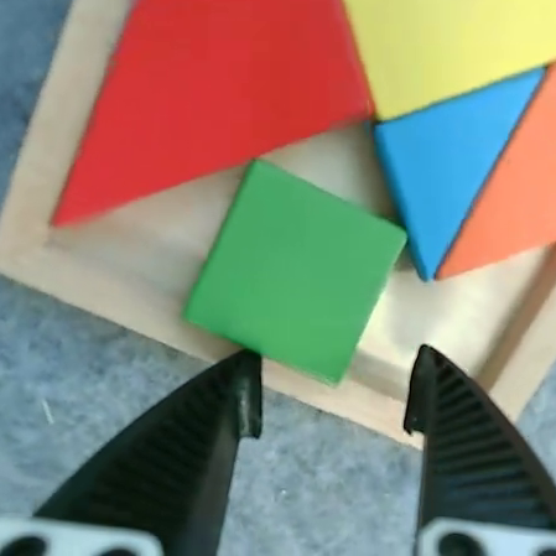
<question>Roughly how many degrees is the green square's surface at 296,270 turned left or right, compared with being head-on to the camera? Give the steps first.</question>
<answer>Normal (right, down, forward): (-0.06, 0.24, -0.97)
Result: Left by 2°.</answer>
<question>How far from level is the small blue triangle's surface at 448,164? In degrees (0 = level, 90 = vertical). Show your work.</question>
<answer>Normal (right, down, forward): (-0.01, 0.28, -0.96)
Up: (-0.02, 0.27, -0.96)
Result: 1°.</answer>
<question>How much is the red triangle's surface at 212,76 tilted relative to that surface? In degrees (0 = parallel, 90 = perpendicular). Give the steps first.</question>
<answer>Normal (right, down, forward): (-0.04, 0.28, -0.96)
Other normal: (-0.01, 0.28, -0.96)
Result: 2°.</answer>
